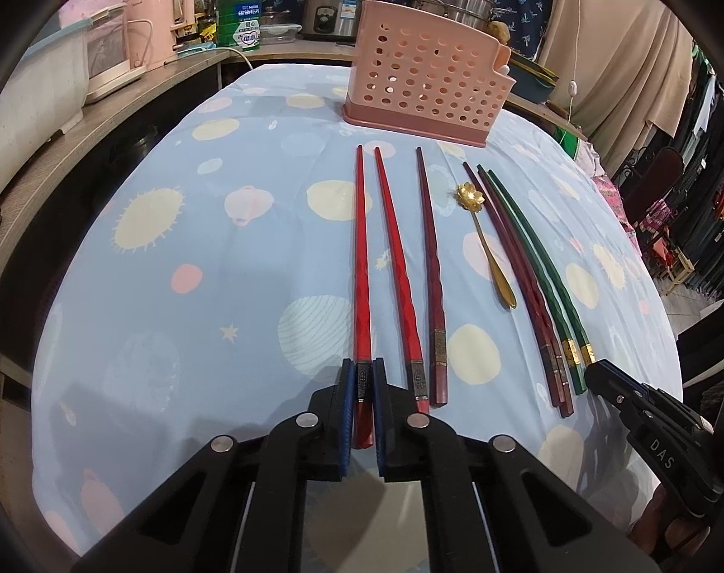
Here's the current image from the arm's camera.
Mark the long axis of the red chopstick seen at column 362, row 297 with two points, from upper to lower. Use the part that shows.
column 359, row 145 and column 365, row 448
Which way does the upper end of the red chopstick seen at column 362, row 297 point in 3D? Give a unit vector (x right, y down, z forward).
x=-0.02, y=-0.82, z=0.57
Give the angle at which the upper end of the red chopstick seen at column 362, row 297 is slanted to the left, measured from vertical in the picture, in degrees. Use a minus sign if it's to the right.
1
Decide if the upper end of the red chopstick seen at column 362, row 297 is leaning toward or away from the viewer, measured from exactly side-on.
away
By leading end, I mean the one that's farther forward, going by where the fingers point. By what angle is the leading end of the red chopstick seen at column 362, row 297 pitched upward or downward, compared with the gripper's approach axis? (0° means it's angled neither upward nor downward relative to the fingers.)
41 degrees up
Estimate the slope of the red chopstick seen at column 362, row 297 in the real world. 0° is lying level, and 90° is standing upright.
2 degrees
